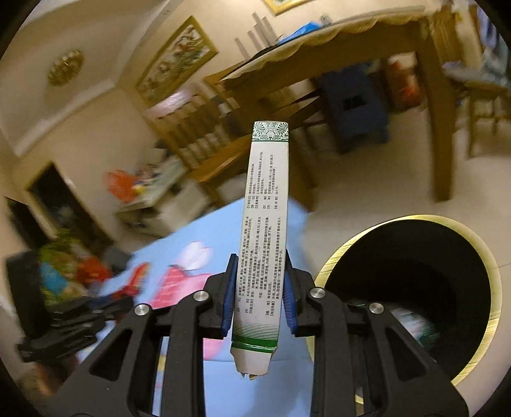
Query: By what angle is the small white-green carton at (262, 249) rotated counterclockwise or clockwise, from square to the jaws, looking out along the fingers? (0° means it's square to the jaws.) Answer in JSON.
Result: {"direction": "clockwise", "degrees": 5}
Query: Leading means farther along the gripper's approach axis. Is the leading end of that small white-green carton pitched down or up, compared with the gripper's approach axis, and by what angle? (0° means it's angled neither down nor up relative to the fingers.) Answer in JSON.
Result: {"direction": "up", "degrees": 53}
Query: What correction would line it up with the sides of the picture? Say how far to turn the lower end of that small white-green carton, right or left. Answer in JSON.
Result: {"turn": "right", "degrees": 4}
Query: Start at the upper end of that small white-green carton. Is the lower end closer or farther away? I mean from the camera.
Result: Closer
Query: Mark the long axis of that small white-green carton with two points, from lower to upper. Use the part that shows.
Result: (252, 375) and (270, 121)
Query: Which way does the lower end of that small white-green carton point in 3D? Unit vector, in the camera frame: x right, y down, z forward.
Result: x=-0.08, y=0.93, z=-0.36
